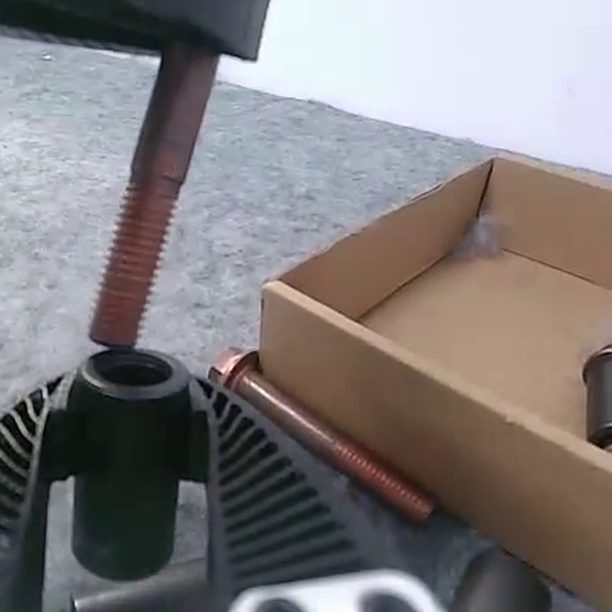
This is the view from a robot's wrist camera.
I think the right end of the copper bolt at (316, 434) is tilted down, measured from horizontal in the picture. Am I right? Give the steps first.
Ends: right (428, 517); left (216, 360)
Result: yes

